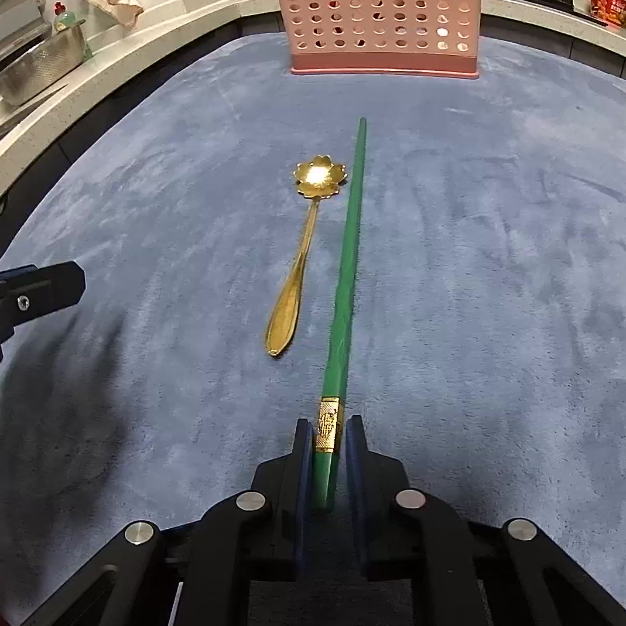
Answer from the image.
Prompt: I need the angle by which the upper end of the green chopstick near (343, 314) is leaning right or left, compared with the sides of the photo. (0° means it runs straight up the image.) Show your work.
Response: Ends: upper (363, 117); lower (320, 512)
Result: 6° right

